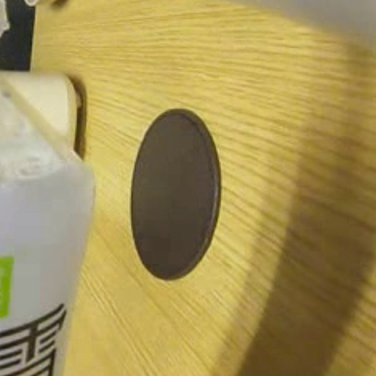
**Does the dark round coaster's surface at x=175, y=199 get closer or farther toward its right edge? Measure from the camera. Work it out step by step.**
Normal (right, down, forward): x=-0.85, y=-0.05, z=-0.52
Result: Closer.

